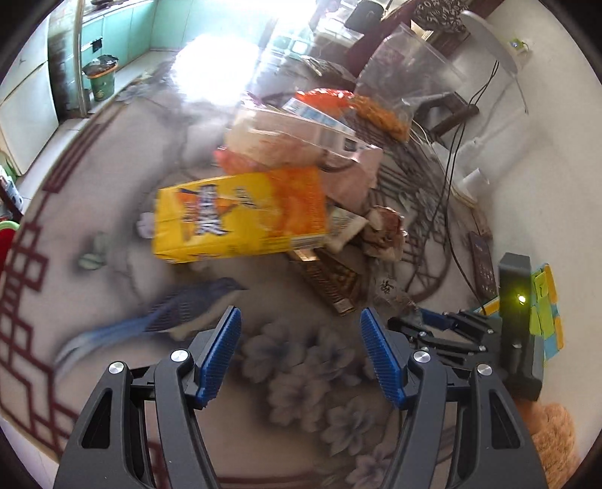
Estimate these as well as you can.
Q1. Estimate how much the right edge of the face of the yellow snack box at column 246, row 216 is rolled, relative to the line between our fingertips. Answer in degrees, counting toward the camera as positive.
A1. -4

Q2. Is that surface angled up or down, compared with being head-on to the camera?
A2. Up.

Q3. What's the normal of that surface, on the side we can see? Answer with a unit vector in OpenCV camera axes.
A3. [0.09, -0.25, -0.97]

